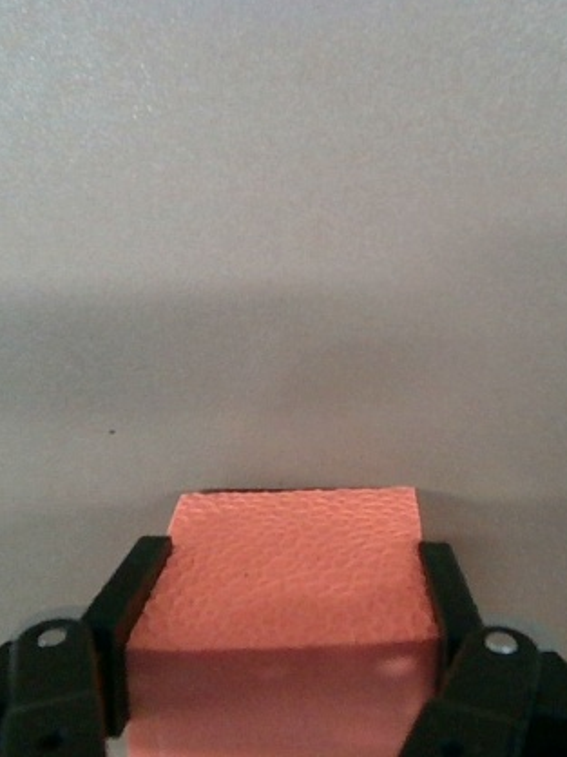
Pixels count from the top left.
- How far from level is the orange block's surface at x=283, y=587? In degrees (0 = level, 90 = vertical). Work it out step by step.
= Normal (right, down, forward): [-0.04, -0.93, -0.37]
Up: [-0.16, 0.29, -0.94]
Result: 85 degrees.
